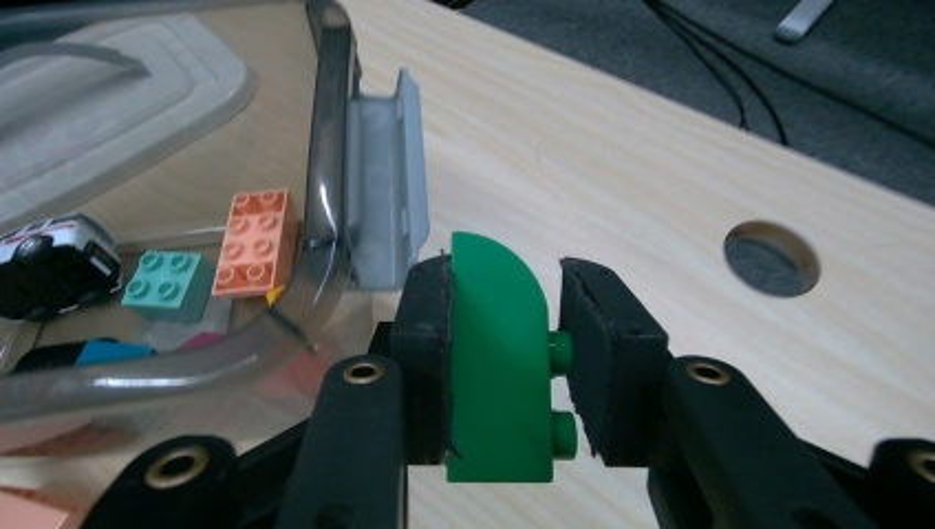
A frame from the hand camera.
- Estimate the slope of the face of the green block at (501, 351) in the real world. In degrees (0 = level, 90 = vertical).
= 9 deg.
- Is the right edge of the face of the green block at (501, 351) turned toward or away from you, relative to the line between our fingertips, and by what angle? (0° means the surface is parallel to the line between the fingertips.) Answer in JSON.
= {"direction": "toward", "degrees": 2}
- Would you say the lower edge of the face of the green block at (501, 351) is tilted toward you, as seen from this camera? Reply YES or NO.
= YES
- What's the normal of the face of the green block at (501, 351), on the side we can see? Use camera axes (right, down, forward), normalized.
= x=-0.03, y=-0.37, z=-0.93
